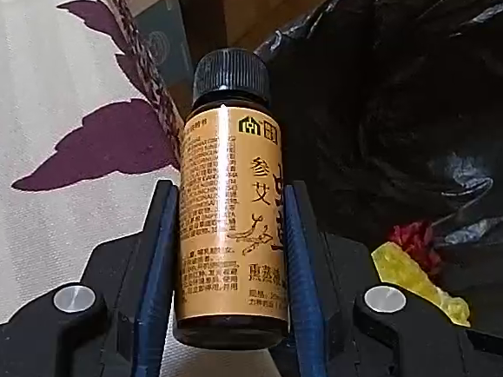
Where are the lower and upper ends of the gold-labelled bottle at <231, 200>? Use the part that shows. <229, 349> and <232, 48>
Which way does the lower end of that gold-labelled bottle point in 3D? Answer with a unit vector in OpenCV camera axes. x=0.01, y=0.90, z=-0.43
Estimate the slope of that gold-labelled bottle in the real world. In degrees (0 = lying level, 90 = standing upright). 4°
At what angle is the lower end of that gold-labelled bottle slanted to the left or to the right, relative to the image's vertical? 0°
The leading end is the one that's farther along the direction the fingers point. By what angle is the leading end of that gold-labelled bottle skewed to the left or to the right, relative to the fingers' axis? 1° right
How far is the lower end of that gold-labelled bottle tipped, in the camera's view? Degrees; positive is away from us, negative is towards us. -27
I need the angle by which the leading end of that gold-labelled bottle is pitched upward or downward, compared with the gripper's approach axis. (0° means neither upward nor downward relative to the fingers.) 36° up
